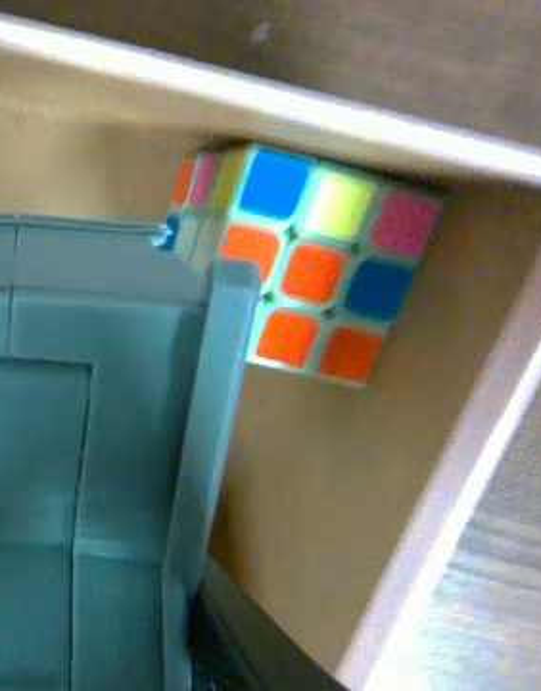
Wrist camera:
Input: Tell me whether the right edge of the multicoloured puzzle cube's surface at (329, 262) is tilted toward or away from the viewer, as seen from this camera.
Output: Away from the viewer.
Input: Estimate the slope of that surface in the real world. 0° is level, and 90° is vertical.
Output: 2°.
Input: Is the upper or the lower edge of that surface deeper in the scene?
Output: The lower edge.
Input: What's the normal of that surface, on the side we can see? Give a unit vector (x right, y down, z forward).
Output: [0.38, 0.30, -0.88]
